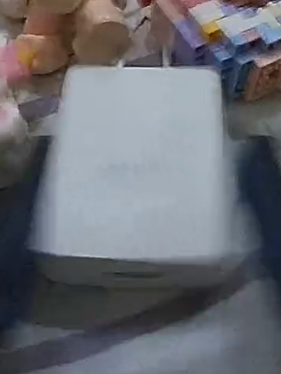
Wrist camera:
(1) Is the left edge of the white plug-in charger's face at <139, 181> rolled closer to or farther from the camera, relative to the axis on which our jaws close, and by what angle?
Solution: 2 degrees farther from the camera
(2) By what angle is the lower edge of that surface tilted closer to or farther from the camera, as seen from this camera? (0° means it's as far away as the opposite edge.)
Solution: 24 degrees closer to the camera
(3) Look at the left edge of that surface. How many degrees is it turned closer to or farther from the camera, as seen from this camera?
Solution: 2 degrees farther from the camera
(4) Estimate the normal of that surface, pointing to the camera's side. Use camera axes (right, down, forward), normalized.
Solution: [-0.04, -0.40, -0.92]
